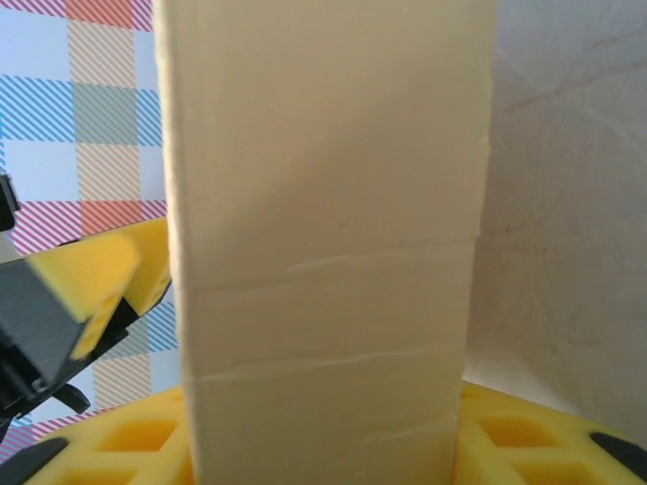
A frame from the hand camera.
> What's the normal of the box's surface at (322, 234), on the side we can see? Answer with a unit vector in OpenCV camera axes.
x=0.16, y=0.16, z=-0.97
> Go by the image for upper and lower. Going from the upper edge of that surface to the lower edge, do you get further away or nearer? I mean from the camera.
further away
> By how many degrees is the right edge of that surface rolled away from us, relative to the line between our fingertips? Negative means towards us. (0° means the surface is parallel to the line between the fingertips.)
9
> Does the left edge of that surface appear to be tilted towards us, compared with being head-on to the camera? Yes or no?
yes
